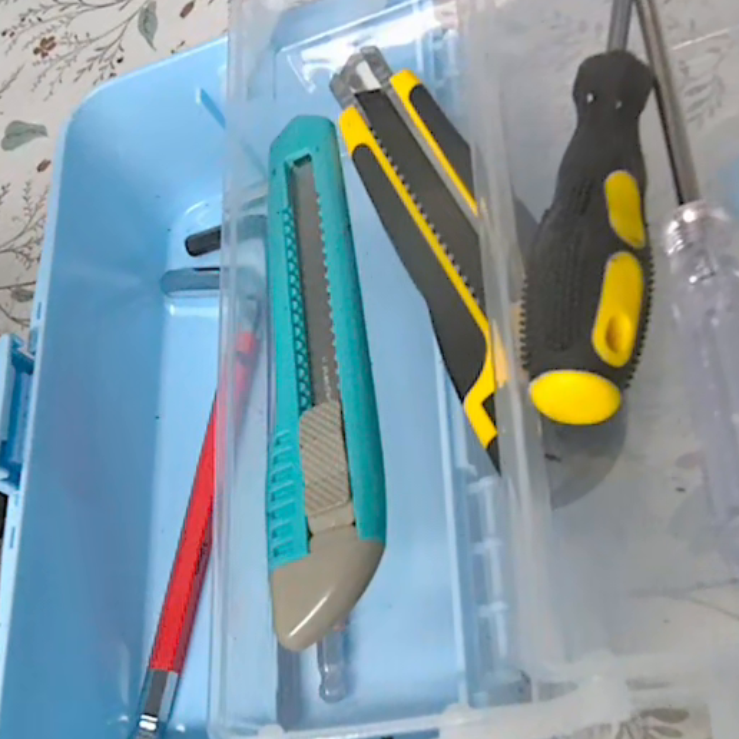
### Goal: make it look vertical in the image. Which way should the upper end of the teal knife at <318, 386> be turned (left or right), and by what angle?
Turn it right by 3 deg

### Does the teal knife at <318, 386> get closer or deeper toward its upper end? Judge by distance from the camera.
Deeper

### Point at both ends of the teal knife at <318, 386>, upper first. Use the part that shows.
<304, 116> and <332, 648>

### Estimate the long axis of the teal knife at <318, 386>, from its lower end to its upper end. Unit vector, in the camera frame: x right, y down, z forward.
x=-0.07, y=-0.84, z=0.54

